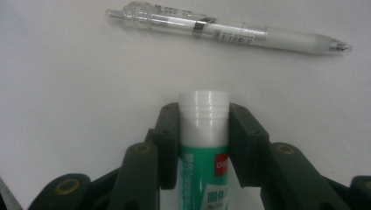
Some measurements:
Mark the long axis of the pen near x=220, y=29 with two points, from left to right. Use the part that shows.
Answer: x=106, y=11 and x=350, y=50
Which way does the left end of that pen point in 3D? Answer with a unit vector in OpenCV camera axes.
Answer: [-0.99, -0.15, -0.01]
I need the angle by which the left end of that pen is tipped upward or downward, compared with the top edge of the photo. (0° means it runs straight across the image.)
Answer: 9° upward.
